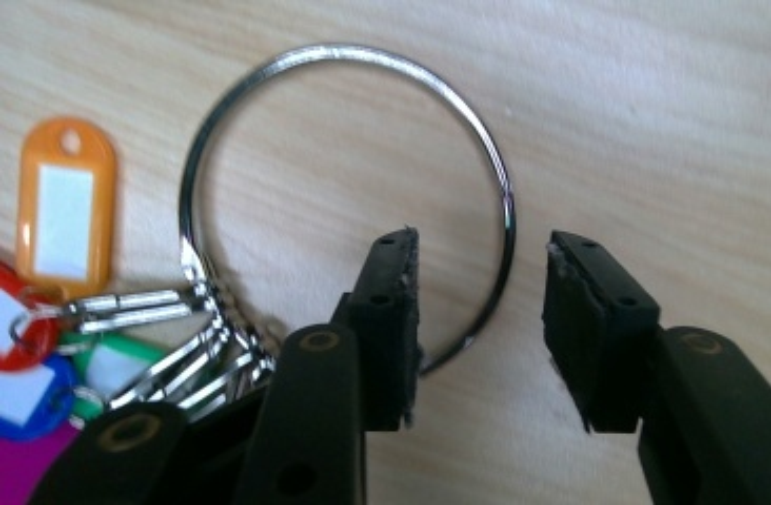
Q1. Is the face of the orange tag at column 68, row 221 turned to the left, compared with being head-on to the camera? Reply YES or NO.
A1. YES

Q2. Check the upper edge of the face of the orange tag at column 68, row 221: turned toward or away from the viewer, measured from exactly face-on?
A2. Toward.

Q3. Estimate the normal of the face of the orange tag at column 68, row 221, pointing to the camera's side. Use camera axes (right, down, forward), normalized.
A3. [-0.09, 0.19, -0.98]

